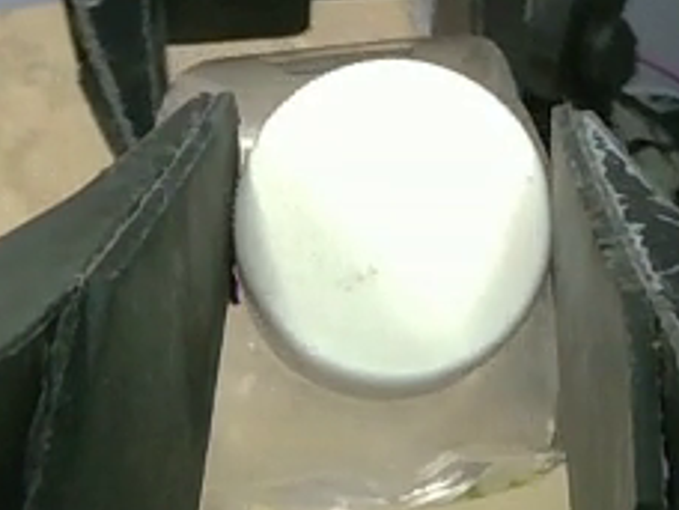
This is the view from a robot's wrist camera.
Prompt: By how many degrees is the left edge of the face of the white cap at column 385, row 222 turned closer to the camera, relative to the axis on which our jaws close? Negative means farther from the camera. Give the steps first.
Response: Normal (right, down, forward): x=-0.05, y=-0.09, z=-0.99
Line between the fingertips: x=1.00, y=0.01, z=-0.08
Result: 2

